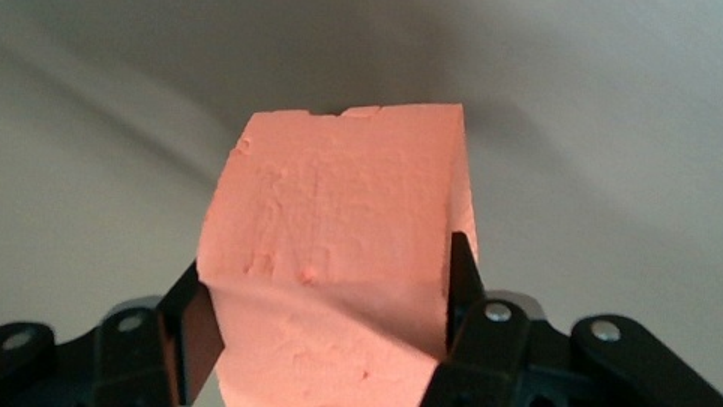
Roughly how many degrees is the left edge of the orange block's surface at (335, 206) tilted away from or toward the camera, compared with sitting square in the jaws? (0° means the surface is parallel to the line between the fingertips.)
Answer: Away by 6°.
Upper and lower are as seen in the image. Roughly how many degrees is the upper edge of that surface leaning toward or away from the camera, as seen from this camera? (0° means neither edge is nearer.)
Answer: Away by 37°.
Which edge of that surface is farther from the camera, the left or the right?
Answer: Left.
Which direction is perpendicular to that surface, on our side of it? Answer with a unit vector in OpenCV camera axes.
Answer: (-0.13, -0.60, -0.79)
